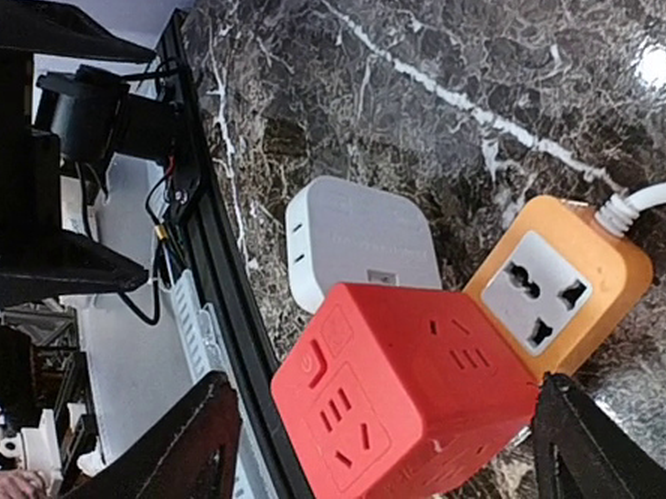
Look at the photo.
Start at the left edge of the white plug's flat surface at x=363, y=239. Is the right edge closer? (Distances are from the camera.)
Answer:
No.
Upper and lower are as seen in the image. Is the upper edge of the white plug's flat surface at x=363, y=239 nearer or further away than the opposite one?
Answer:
Further away.
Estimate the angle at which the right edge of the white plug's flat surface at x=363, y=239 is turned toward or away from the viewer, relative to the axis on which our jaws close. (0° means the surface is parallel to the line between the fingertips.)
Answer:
39 degrees away.
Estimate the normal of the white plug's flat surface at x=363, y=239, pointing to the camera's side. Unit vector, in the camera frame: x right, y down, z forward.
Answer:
x=0.55, y=-0.39, z=-0.74
